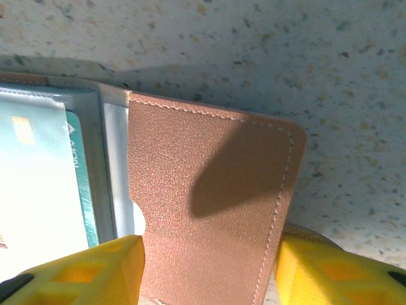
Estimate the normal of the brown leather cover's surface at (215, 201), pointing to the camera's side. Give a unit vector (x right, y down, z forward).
(-0.32, 0.31, -0.89)
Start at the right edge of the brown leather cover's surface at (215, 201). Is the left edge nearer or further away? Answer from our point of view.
further away
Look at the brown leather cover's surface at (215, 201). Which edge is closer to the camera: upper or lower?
upper
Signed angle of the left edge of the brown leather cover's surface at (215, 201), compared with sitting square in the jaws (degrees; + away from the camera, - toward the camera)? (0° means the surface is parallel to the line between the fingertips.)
18
